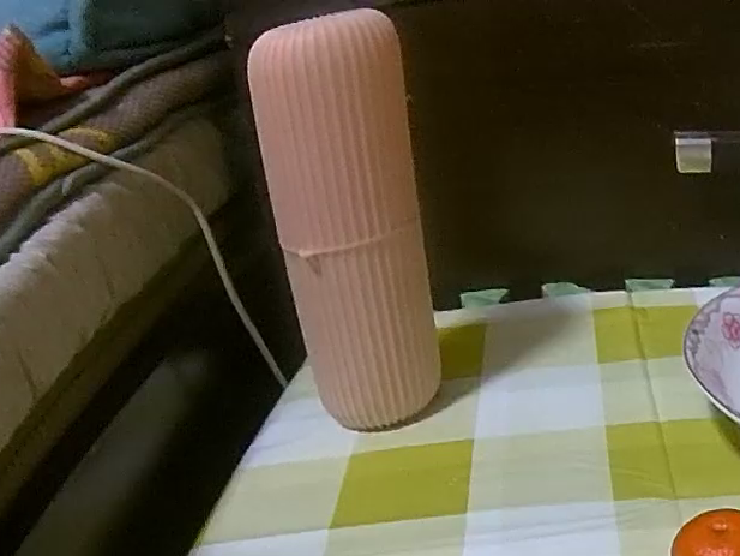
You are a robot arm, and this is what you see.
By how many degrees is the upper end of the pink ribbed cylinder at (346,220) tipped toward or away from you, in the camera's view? 17° toward.
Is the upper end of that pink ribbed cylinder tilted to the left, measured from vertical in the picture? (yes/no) Yes.
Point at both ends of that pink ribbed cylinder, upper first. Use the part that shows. (308,17) and (393,428)
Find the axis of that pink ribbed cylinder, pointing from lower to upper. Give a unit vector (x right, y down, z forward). (-0.22, -0.91, -0.34)
